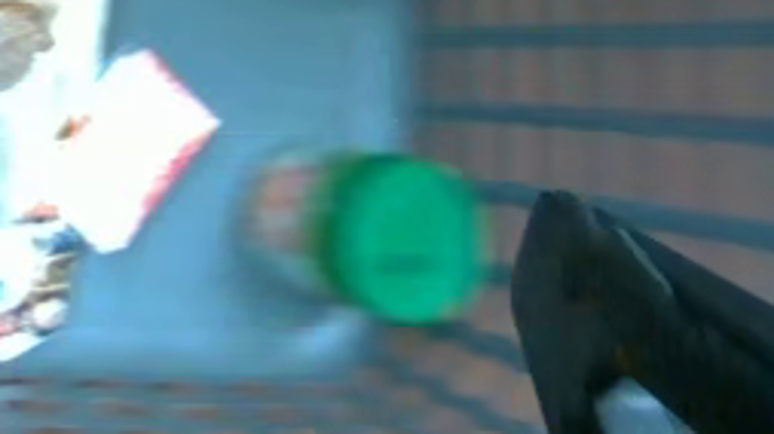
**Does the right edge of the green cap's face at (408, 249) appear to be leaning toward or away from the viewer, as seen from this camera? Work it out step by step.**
Normal (right, down, forward): (0.59, 0.07, -0.81)
Result: away from the viewer

